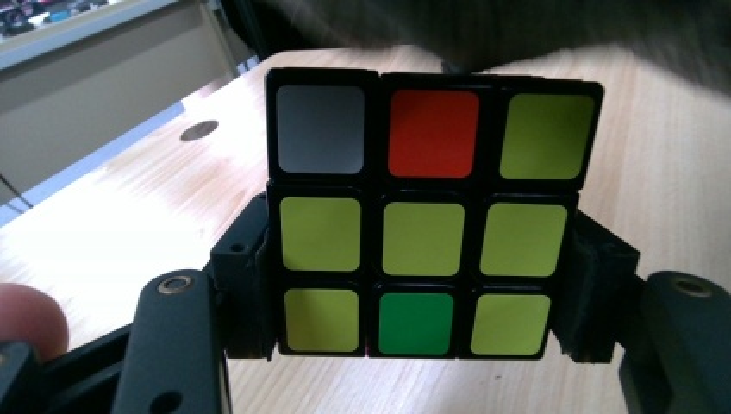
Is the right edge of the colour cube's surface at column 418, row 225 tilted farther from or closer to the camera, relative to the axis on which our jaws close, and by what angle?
1° closer to the camera.

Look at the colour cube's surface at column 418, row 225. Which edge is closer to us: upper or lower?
The upper edge.

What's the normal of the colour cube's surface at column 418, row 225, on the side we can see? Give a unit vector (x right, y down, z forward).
(-0.02, 0.27, -0.96)

